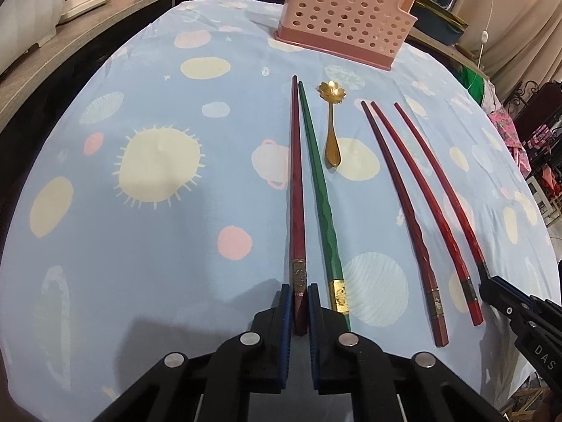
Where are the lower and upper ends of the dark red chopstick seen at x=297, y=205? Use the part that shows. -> x=300, y=336 and x=294, y=76
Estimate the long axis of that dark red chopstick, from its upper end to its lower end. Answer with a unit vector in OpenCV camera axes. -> [-0.01, 0.85, -0.53]
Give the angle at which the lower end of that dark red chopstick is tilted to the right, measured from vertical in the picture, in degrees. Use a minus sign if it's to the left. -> 1
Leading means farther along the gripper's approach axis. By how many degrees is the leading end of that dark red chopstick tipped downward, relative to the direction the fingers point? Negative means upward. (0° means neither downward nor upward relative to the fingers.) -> -46
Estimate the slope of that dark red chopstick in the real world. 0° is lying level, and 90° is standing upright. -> 1°
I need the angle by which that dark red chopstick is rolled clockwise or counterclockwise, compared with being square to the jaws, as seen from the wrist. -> 2° counterclockwise
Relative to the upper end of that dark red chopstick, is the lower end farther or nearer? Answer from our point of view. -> Nearer
